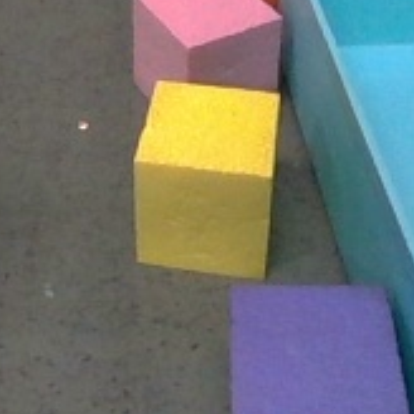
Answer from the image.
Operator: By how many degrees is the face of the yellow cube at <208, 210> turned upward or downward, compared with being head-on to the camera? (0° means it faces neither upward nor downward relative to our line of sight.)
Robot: Downward by 43°.
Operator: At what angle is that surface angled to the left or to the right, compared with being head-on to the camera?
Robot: To the left by 10°.
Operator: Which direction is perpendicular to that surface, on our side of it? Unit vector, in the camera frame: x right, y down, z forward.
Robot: (-0.13, 0.68, -0.72)
